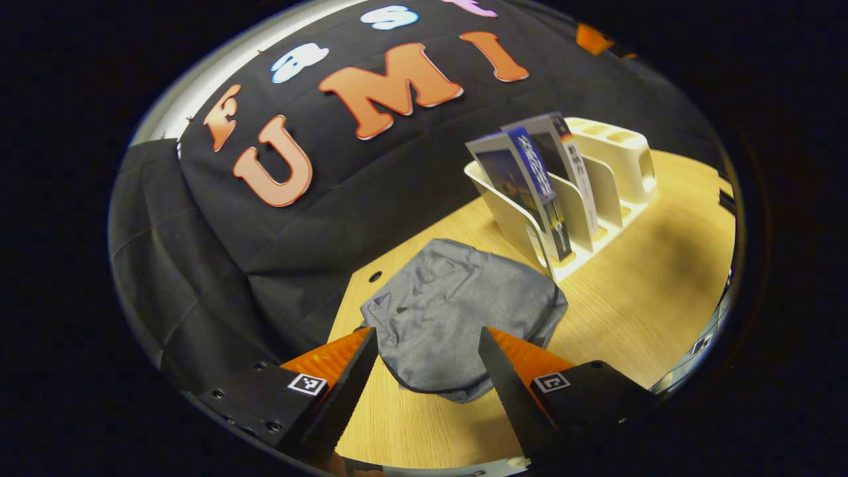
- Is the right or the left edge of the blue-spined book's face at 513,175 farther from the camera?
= The left edge.
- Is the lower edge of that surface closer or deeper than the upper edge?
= Deeper.
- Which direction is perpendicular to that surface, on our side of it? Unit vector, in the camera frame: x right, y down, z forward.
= [-0.86, 0.51, 0.05]
